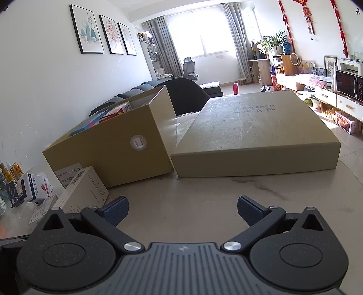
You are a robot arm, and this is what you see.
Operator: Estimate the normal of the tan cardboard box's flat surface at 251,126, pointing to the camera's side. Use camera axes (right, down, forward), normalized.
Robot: [-0.30, -0.85, -0.44]
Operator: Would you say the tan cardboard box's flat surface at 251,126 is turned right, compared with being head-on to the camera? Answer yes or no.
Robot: no
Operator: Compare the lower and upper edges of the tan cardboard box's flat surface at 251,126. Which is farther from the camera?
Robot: the upper edge
